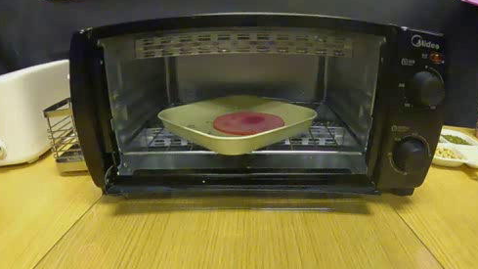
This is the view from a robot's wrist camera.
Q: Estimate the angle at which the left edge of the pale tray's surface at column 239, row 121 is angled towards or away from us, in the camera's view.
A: 1° away.
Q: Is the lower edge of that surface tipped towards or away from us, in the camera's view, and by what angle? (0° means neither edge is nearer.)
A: 65° towards.
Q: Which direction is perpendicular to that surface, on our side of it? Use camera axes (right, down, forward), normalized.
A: (-0.01, -0.88, -0.47)
